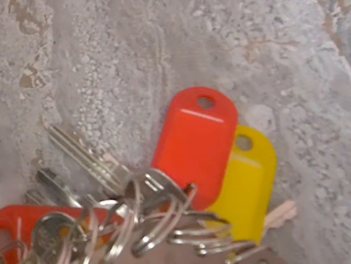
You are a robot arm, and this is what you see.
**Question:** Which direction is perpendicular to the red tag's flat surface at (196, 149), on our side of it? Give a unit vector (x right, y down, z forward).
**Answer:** (0.18, -0.22, -0.96)

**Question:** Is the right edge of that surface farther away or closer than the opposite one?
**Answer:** farther away

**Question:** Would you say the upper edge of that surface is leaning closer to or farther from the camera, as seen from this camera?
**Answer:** farther

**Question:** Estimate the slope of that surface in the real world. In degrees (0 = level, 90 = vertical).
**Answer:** 11 degrees

